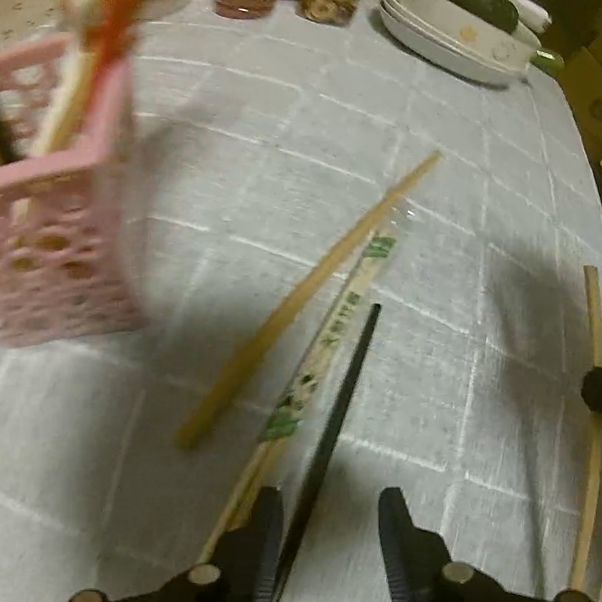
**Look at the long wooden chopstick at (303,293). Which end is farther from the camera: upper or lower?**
Upper

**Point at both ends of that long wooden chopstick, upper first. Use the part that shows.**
(438,152) and (178,446)

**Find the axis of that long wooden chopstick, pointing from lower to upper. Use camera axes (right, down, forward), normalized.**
x=0.57, y=-0.67, z=0.48

